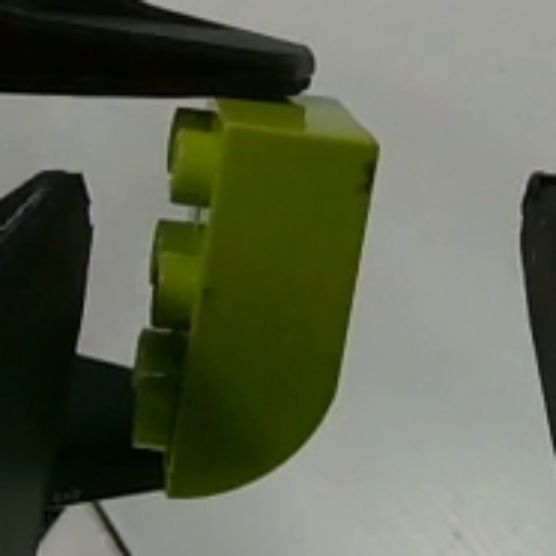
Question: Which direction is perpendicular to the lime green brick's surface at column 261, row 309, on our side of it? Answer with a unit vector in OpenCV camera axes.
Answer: x=0.20, y=0.33, z=-0.92

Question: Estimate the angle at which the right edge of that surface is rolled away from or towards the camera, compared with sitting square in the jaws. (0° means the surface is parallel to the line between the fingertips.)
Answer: away by 14 deg

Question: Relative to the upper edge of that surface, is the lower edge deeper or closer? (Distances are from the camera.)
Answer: deeper

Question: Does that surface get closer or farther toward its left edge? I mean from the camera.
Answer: closer

